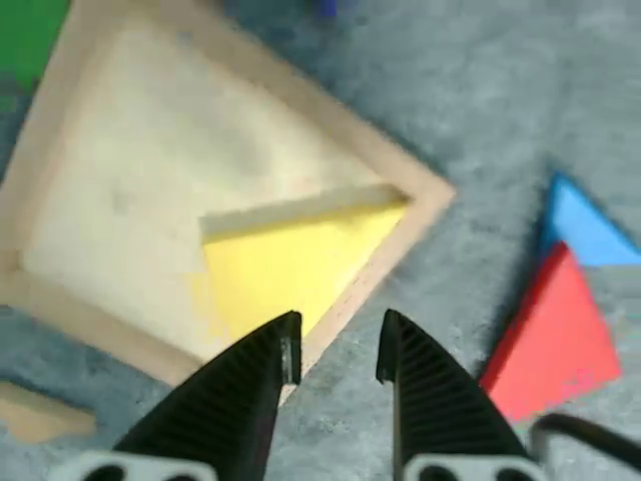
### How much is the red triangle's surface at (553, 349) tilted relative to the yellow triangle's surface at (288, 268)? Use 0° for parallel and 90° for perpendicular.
2°

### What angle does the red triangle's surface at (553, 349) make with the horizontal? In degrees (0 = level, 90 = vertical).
3°

